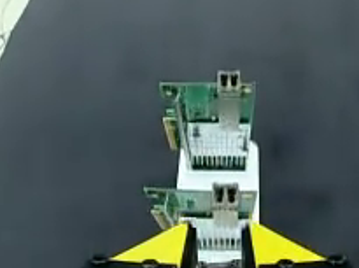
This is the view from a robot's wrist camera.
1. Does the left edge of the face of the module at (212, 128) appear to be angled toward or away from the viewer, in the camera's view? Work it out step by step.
Normal (right, down, forward): [-0.13, 0.86, -0.50]
Result: Away from the viewer.
